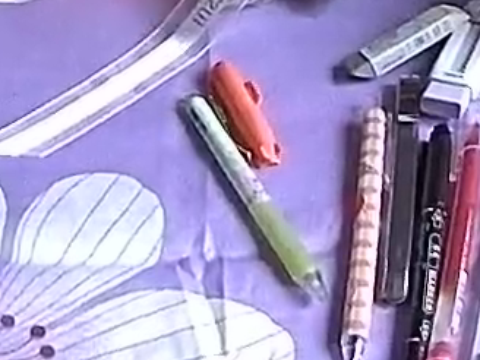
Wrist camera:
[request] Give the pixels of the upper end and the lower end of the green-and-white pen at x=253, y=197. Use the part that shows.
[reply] x=189, y=96 and x=319, y=297
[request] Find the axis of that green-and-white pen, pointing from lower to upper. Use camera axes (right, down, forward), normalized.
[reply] [-0.42, -0.70, 0.58]
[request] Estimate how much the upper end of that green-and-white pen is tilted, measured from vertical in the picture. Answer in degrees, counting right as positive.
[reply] -33
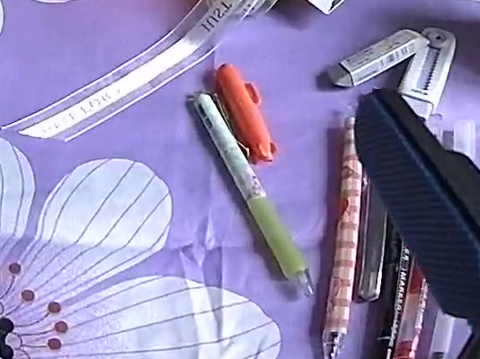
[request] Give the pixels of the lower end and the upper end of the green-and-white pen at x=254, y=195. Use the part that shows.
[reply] x=309, y=296 and x=198, y=92
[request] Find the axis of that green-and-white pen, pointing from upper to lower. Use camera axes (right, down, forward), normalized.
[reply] [0.42, 0.79, -0.46]
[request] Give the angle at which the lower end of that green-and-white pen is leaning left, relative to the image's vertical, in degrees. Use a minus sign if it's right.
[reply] -29
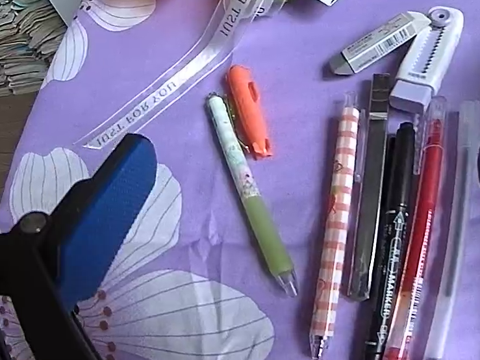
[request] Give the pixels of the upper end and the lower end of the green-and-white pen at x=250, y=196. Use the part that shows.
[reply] x=212, y=93 and x=295, y=296
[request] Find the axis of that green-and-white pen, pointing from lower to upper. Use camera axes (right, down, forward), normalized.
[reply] [-0.30, -0.82, 0.49]
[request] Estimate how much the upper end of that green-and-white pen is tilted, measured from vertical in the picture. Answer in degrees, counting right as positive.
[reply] -22
